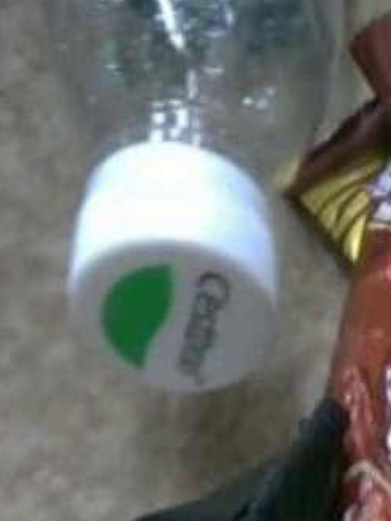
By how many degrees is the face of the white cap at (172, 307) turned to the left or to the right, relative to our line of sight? left by 7 degrees
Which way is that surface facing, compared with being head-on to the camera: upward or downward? down
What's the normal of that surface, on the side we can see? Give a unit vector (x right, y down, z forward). [-0.08, 0.68, -0.73]
